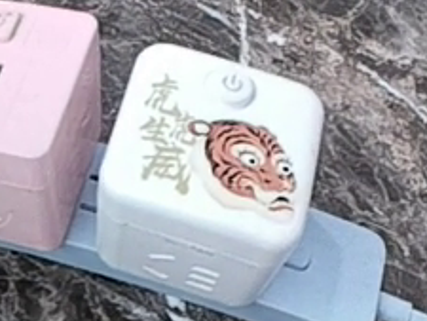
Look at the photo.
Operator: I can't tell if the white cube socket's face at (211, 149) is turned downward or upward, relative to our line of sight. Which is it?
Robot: Up
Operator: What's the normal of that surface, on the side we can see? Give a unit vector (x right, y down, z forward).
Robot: x=0.17, y=-0.49, z=-0.85
